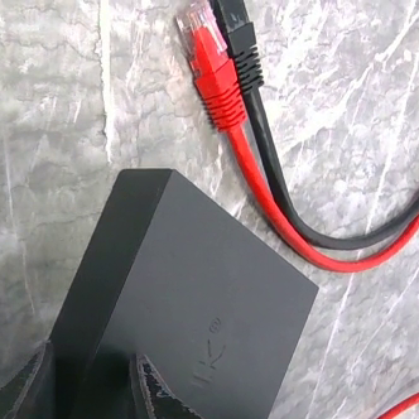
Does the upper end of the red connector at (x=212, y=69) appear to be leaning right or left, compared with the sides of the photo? left
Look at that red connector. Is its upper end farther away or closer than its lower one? closer
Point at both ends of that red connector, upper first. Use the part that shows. (x=190, y=4) and (x=233, y=130)
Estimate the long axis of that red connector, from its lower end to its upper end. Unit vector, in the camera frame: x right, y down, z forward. x=-0.35, y=-0.85, z=-0.40
